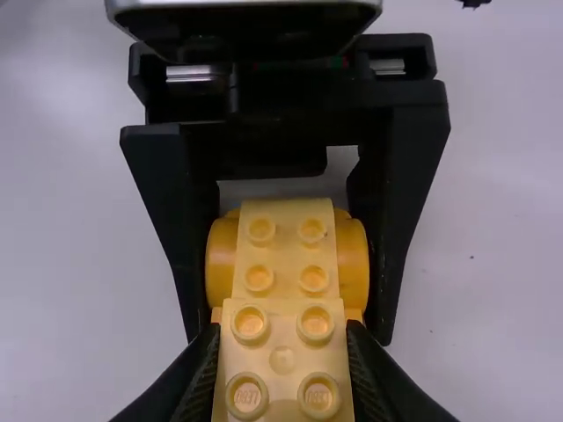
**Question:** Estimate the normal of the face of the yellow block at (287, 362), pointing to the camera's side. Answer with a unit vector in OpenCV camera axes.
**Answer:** (-0.01, -0.52, -0.86)

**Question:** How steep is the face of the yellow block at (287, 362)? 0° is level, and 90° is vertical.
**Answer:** 5 degrees.

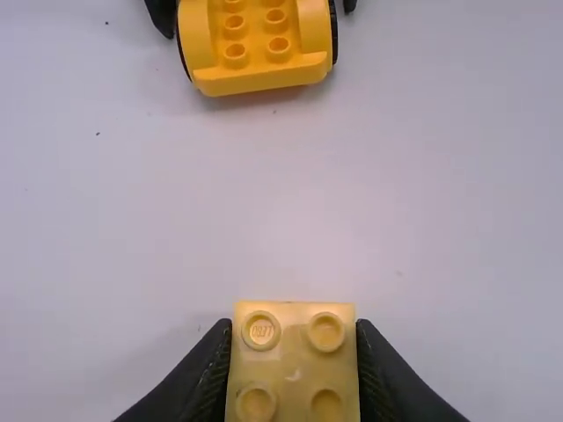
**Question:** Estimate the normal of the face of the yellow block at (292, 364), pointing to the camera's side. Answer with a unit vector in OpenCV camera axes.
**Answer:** (-0.10, -0.39, -0.92)

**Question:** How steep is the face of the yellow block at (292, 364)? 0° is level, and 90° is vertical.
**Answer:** 2 degrees.

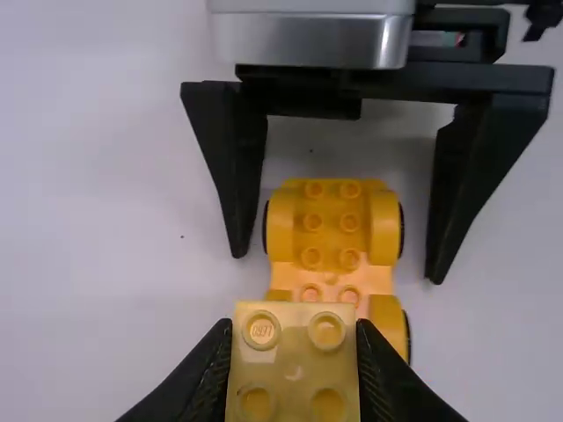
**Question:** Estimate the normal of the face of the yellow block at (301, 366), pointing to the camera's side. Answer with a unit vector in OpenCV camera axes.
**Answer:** (-0.02, -0.24, -0.97)

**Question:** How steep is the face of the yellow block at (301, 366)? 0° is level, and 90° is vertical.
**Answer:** 11 degrees.

